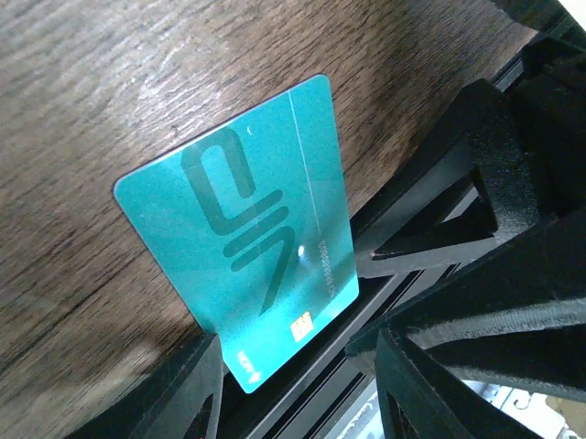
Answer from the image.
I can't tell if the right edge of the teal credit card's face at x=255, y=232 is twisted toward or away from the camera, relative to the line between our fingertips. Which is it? Away.
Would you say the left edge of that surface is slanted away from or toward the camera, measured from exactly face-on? Toward.
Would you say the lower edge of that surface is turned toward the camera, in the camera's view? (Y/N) N
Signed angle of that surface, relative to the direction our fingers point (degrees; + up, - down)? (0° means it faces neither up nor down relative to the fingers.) -7
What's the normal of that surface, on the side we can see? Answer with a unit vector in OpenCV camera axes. [0.63, 0.39, -0.67]
